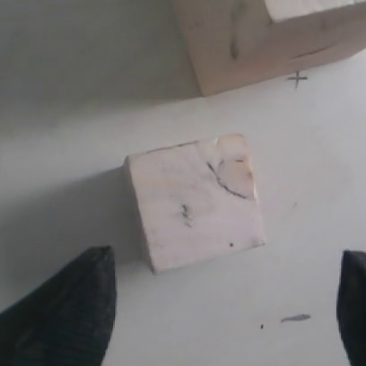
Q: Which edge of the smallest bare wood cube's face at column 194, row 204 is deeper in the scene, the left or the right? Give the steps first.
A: Normal (right, down, forward): [0.17, -0.06, -0.98]
Result: the right edge
